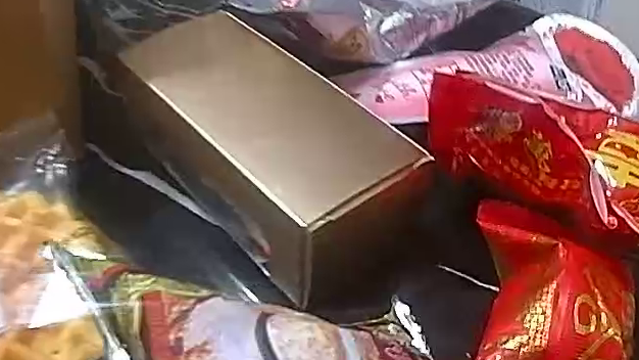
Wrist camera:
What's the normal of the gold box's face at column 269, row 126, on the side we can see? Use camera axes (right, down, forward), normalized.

x=0.06, y=-0.72, z=-0.69

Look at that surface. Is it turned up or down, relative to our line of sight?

up

